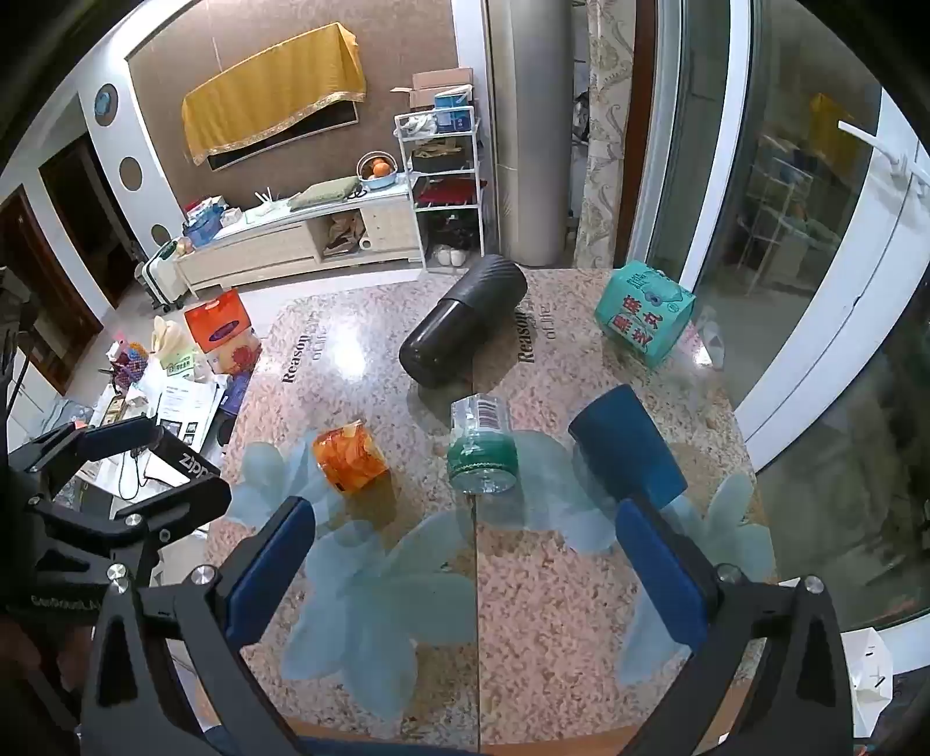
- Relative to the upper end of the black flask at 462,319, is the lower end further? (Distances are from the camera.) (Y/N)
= N
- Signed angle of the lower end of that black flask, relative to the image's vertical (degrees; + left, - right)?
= 40
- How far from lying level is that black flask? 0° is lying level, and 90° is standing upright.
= 8 degrees.
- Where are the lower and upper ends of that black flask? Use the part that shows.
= 413,380 and 512,260
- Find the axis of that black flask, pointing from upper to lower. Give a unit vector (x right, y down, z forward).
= [-0.57, 0.76, -0.32]
